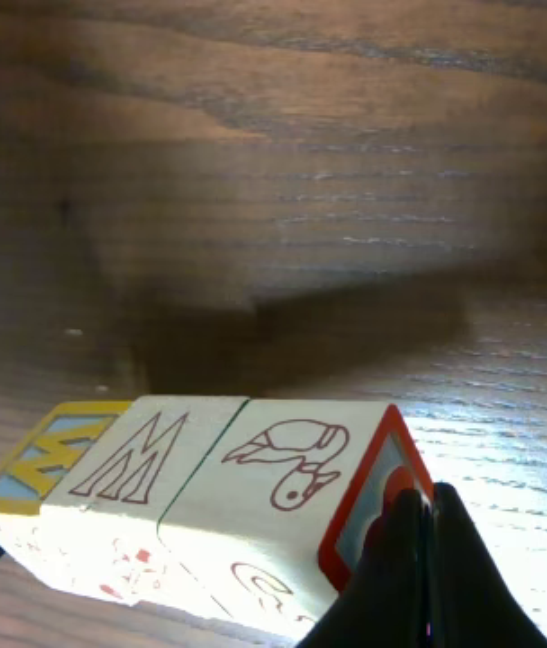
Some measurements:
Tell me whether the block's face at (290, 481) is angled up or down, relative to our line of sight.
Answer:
up
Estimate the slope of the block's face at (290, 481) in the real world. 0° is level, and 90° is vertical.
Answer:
61 degrees
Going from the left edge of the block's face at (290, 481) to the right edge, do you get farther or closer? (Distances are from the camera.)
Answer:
closer
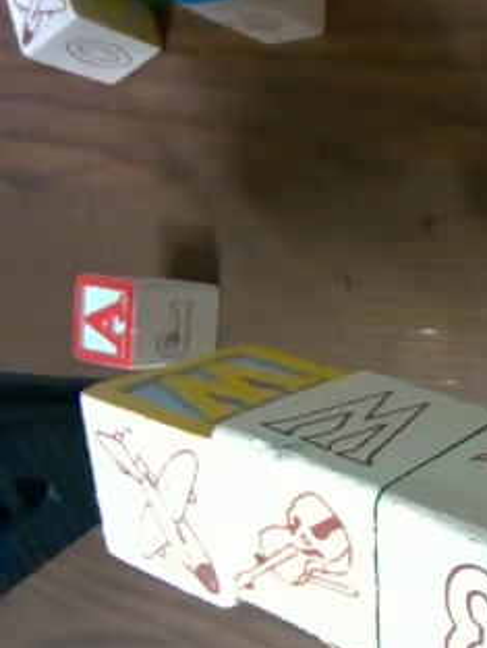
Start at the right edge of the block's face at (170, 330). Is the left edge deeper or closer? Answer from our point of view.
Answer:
closer
